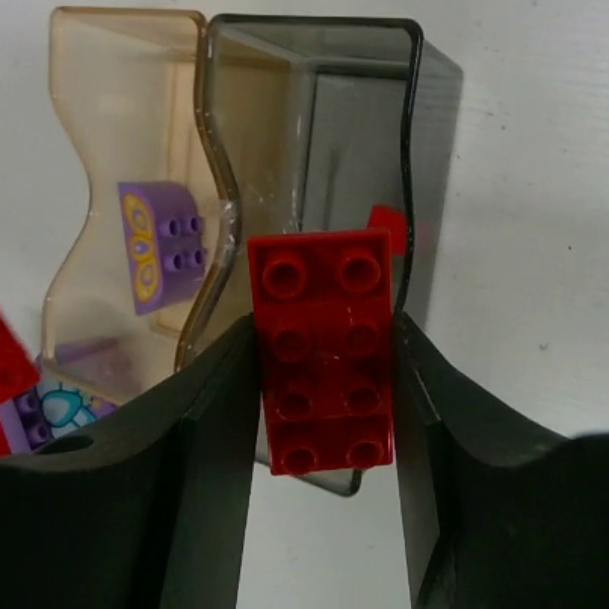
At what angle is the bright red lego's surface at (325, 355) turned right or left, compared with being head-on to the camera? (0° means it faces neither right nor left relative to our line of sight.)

1° left

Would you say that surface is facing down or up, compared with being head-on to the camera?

down

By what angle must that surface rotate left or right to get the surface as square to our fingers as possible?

turn it 2° left

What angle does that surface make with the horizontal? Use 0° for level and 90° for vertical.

27°

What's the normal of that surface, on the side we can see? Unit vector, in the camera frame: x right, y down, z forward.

(-0.05, 0.32, -0.95)

